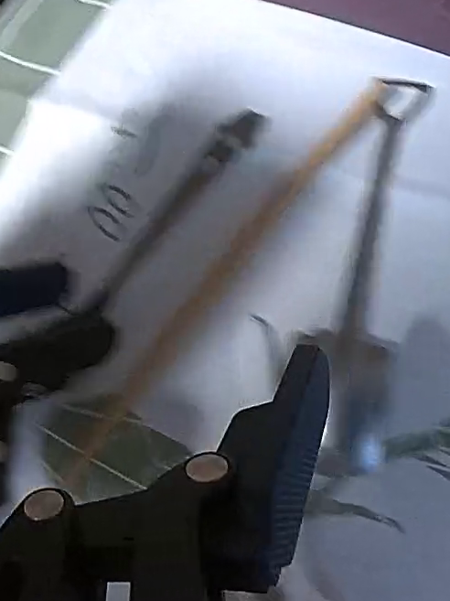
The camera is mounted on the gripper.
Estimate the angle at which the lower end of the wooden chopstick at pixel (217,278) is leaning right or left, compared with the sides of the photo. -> 38° left
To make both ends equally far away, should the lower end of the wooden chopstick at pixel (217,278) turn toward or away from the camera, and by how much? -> turn it 7° away from the camera
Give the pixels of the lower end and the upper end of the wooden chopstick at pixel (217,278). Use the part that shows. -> (67,483) and (383,82)
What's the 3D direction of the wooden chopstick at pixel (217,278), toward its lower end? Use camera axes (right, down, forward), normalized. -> x=-0.62, y=0.78, z=-0.08
